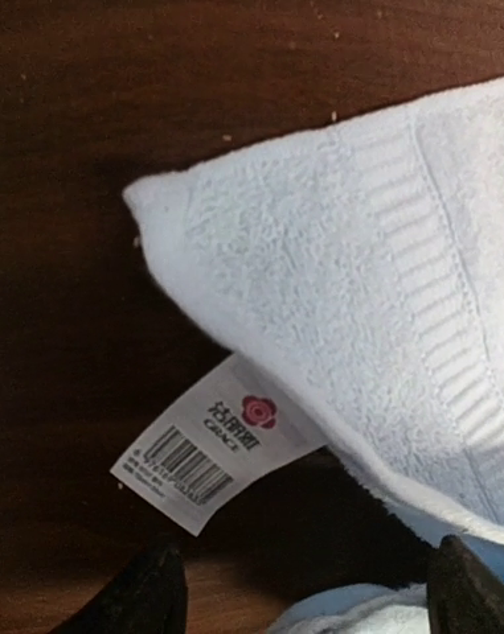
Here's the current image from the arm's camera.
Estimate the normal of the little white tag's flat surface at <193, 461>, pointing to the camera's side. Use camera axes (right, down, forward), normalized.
[0.19, 0.14, -0.97]
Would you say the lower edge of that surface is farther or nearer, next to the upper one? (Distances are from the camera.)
Farther.
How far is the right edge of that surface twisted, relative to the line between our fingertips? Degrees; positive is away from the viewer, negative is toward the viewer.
18
